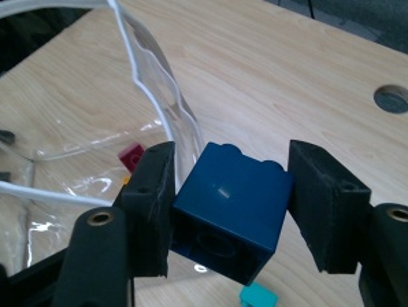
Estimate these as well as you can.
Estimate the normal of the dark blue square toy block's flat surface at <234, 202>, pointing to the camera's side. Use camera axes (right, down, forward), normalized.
[0.11, -0.65, -0.75]
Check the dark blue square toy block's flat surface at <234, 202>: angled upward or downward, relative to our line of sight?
upward
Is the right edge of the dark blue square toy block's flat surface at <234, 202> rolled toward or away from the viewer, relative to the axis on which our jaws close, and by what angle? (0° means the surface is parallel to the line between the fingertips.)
away from the viewer by 6°
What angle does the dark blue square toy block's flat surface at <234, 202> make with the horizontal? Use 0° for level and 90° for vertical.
19°
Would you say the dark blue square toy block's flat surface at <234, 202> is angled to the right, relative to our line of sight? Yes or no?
yes
